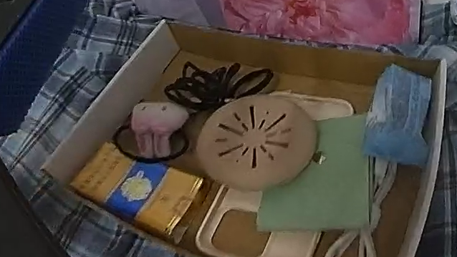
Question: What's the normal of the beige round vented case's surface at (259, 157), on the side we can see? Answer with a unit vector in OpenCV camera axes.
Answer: [-0.31, -0.50, -0.81]

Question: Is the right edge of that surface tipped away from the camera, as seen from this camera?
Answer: no

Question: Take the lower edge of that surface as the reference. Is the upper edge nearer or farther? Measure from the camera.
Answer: farther

